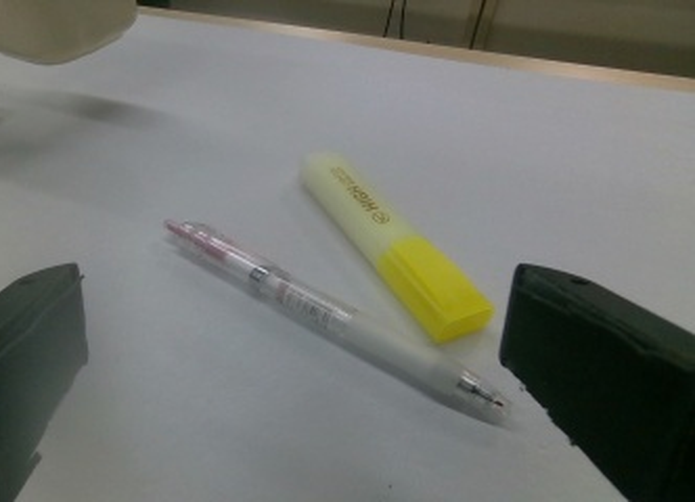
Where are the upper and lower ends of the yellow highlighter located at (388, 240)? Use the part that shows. (310, 156) and (473, 333)
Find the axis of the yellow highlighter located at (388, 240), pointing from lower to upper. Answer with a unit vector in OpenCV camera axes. [-0.48, -0.62, 0.62]
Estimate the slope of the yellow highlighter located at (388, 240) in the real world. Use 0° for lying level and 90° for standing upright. 0°
